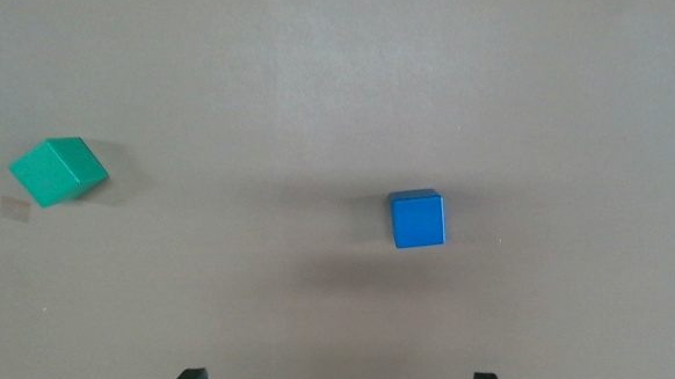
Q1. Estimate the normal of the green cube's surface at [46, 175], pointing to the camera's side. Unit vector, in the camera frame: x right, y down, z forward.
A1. x=-0.03, y=0.17, z=-0.99

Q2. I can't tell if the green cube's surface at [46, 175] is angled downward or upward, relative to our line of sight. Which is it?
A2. Down

